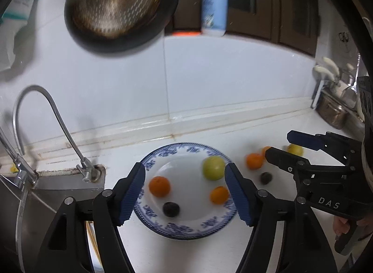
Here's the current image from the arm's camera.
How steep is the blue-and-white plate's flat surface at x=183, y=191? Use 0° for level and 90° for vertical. 1 deg
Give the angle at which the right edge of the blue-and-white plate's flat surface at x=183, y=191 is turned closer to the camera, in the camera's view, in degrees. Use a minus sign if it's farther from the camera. 1
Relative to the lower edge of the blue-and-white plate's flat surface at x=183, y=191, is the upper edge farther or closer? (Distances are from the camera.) Farther
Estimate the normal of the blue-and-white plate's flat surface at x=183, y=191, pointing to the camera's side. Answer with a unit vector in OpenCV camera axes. (0.00, -0.75, -0.66)
